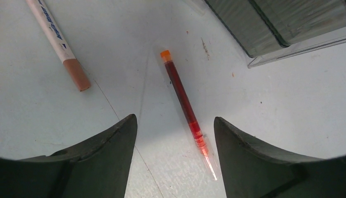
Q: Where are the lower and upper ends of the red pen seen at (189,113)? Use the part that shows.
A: (217,179) and (163,51)
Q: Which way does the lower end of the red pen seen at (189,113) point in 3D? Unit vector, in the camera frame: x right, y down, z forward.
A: (0.39, 0.92, 0.08)
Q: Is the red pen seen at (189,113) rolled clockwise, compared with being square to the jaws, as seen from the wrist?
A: no
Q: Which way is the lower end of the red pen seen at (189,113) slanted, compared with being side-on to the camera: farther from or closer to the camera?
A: farther from the camera
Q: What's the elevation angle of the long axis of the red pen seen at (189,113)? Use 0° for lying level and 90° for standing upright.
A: 1 degree
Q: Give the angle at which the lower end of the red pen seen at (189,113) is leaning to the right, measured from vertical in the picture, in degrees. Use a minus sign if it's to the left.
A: 23
